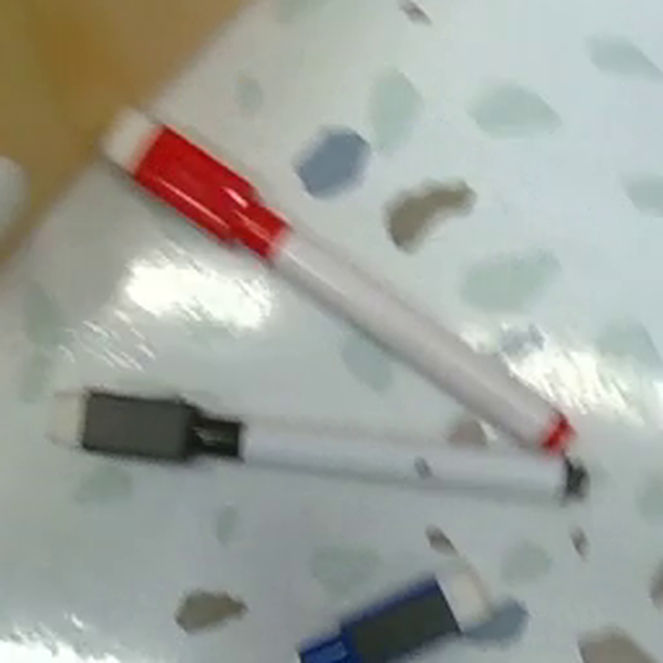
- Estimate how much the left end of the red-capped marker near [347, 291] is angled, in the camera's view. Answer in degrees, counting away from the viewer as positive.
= 2
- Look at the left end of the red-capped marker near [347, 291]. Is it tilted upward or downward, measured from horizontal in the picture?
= Upward
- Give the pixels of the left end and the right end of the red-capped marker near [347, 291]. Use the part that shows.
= [111, 127] and [569, 446]
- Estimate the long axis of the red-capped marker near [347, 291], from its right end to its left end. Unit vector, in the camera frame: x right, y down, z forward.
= x=-0.83, y=-0.56, z=0.03
